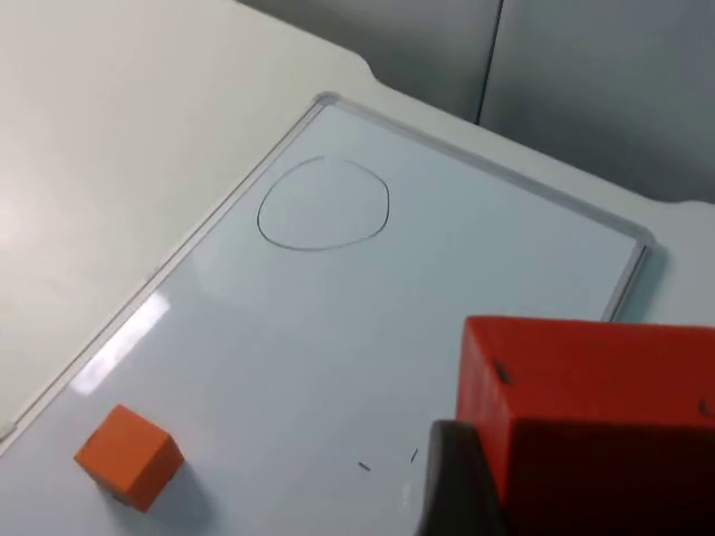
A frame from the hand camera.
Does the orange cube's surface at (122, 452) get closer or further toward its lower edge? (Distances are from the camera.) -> Closer.
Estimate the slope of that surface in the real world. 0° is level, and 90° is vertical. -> 2°.
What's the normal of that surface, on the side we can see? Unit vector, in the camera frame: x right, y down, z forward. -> (0.03, -0.61, -0.79)
